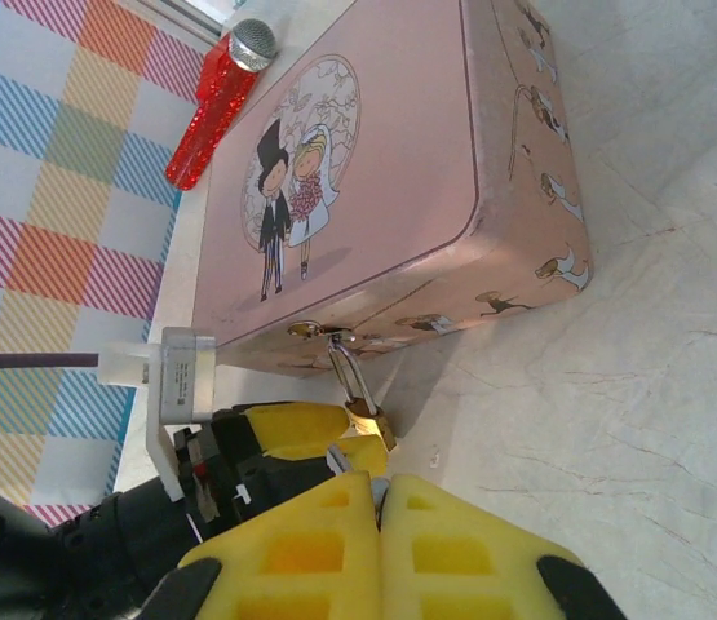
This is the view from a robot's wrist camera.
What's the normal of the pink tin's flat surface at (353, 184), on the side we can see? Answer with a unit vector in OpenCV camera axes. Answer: x=-0.75, y=-0.22, z=-0.62
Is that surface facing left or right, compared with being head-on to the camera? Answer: Left.
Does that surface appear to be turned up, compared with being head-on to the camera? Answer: Yes.
